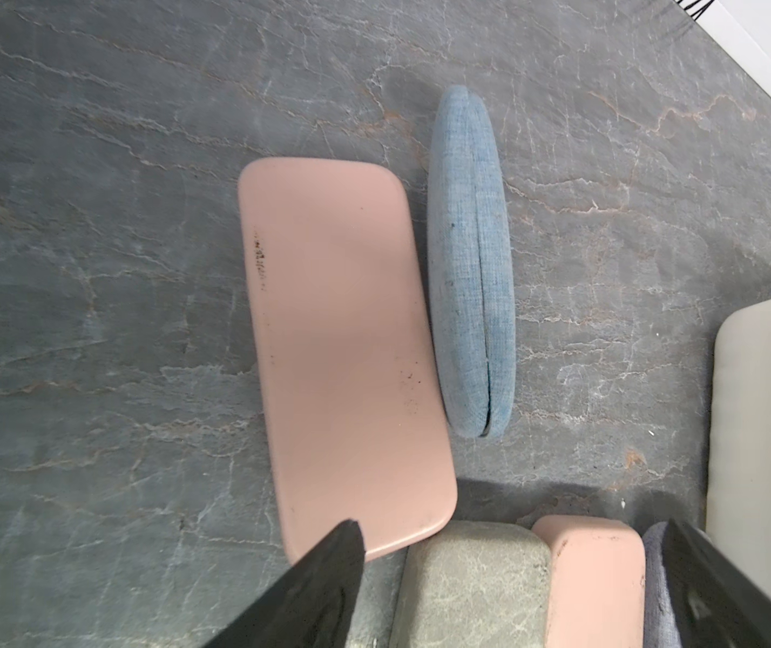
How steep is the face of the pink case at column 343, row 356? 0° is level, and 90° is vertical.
2°
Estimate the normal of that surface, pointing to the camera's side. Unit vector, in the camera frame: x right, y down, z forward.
x=0.11, y=-0.17, z=-0.98
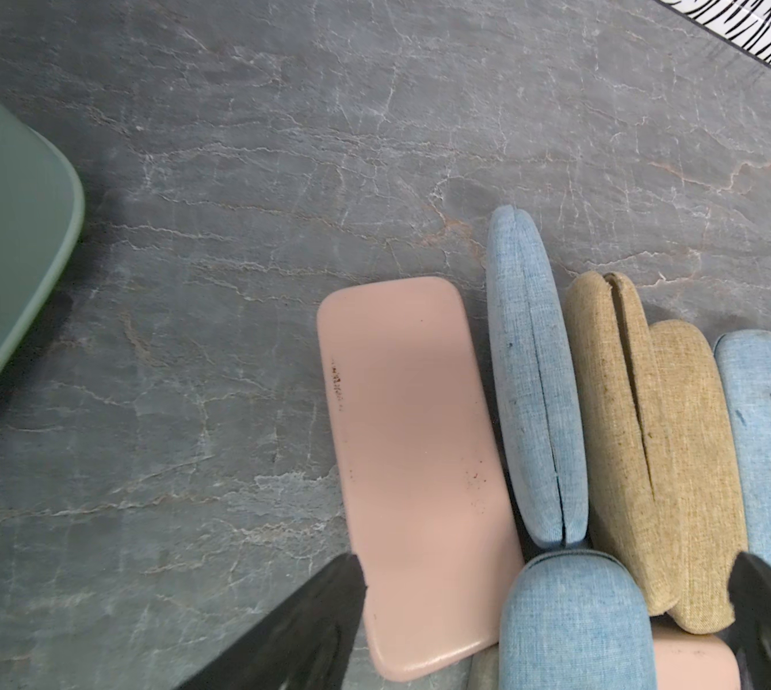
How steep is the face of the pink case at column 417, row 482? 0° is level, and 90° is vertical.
2°
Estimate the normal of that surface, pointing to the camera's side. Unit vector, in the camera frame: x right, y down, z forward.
x=-0.12, y=-0.26, z=-0.96
